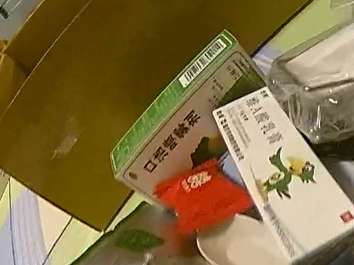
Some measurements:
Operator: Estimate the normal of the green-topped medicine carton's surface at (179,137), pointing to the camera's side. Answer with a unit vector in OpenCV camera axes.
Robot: [0.26, 0.36, -0.90]
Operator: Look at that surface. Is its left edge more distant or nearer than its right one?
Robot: Nearer.
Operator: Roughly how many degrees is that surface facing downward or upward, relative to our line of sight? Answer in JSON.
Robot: {"direction": "down", "degrees": 22}
